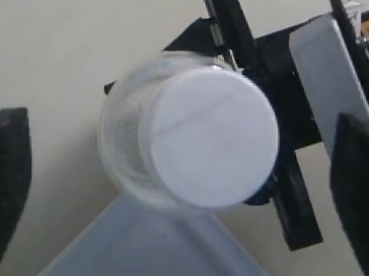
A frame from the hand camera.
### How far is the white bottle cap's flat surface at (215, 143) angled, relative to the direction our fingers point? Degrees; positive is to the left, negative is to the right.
-5

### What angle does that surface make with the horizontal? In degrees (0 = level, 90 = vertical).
5 deg.

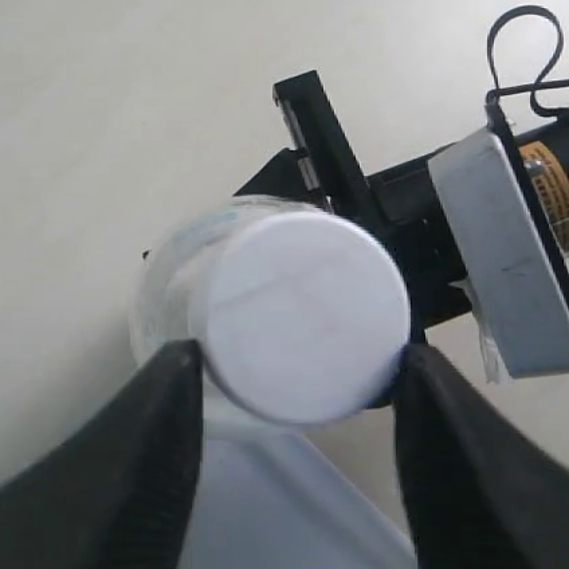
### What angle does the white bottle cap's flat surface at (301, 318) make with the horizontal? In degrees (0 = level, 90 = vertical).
14 deg.

